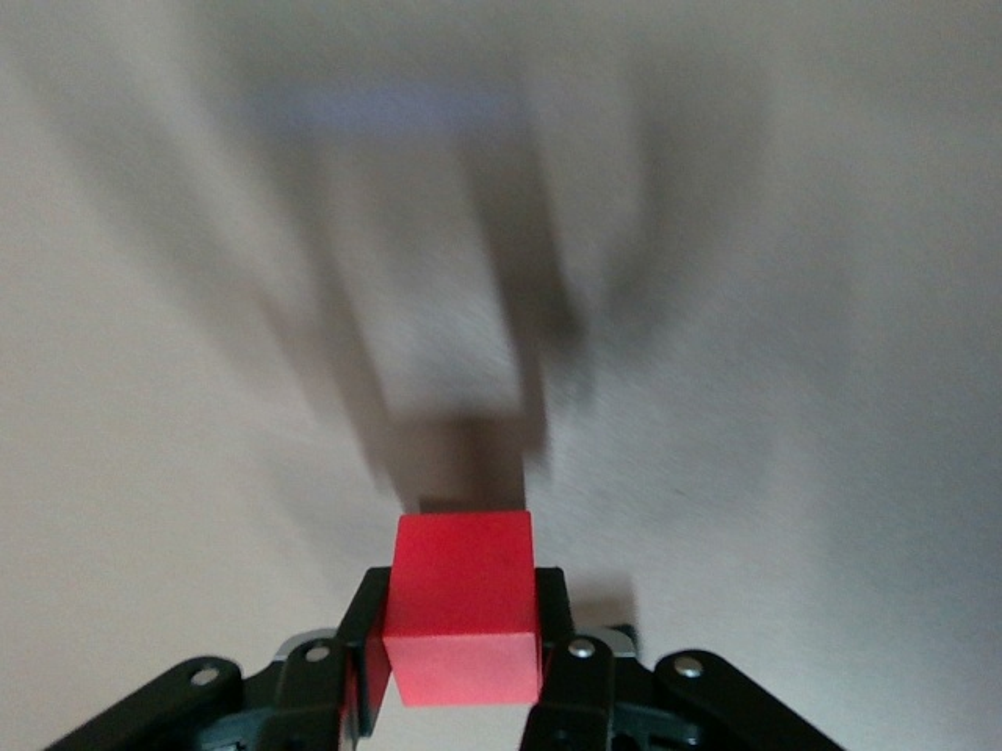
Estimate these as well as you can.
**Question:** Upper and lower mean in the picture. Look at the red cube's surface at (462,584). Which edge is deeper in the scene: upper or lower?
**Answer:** upper

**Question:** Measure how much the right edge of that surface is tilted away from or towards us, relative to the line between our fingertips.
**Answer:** 1 deg towards

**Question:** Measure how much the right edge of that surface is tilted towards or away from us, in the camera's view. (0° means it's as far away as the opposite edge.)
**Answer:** 5 deg towards

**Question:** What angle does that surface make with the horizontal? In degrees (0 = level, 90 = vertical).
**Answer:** 87 deg

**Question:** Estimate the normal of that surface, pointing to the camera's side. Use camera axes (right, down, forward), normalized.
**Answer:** (-0.03, -0.81, -0.59)

